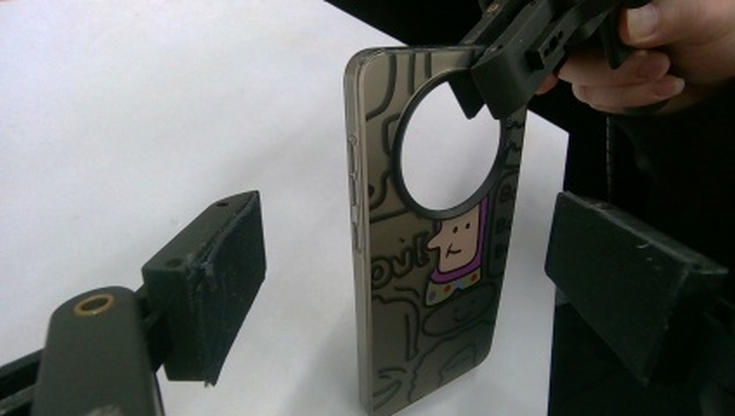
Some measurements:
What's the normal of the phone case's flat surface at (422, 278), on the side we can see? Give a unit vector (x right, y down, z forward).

x=0.48, y=0.33, z=-0.81

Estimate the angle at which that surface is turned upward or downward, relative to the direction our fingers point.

down by 5°

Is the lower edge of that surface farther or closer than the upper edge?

farther

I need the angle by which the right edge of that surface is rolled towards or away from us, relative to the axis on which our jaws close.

away by 29°

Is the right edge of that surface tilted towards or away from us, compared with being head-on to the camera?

away

